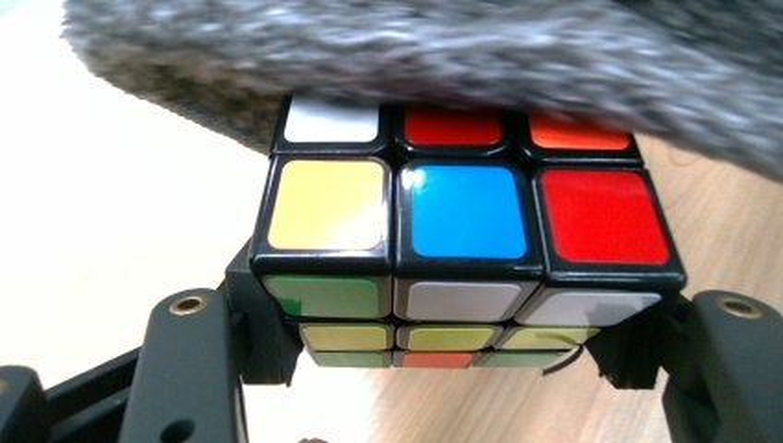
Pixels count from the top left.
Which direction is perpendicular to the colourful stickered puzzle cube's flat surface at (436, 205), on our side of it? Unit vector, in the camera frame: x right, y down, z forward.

x=0.01, y=-0.43, z=-0.90

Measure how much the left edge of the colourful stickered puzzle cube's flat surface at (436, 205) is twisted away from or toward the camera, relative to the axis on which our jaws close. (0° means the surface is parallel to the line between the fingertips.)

1° toward the camera.

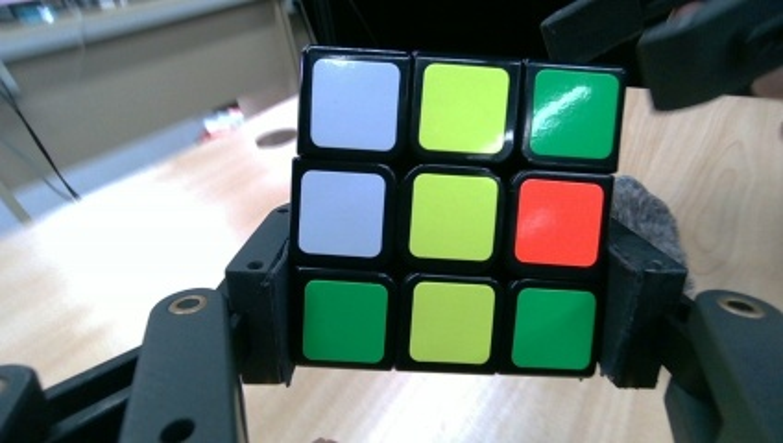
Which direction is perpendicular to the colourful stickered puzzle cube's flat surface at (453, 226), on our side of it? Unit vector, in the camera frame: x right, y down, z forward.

x=-0.06, y=0.13, z=-0.99

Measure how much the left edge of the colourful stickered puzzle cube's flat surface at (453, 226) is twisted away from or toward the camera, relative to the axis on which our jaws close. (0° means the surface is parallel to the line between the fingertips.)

3° away from the camera.

